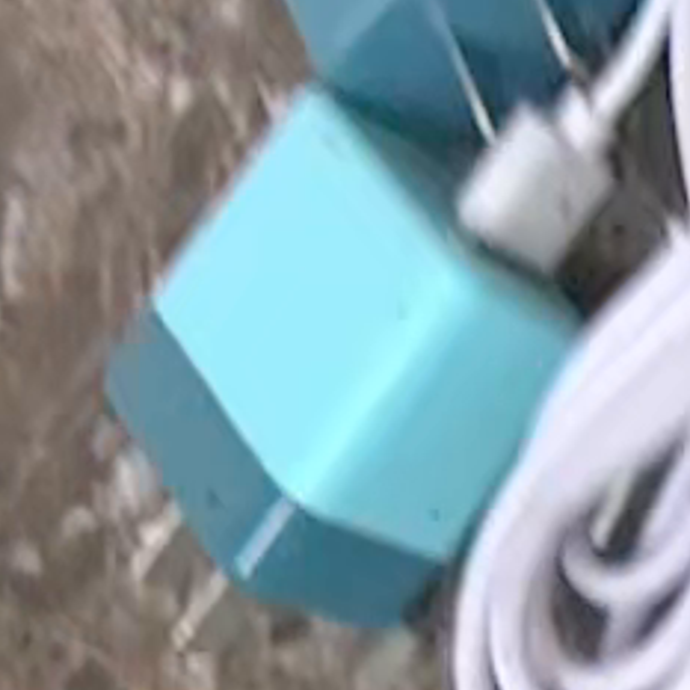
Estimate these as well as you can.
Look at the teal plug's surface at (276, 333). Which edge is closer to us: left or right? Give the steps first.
Normal (right, down, forward): x=-0.70, y=-0.33, z=-0.64
Result: right
